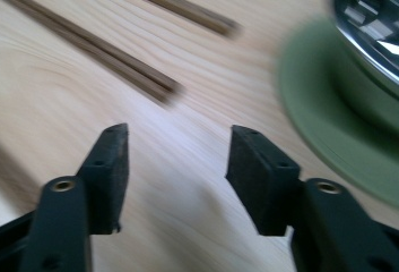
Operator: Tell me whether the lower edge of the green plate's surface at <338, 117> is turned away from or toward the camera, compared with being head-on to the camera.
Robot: Toward.
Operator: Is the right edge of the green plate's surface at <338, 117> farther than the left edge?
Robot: Yep.
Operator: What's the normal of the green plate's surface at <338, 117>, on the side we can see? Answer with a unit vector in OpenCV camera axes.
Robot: (0.11, -0.51, -0.86)
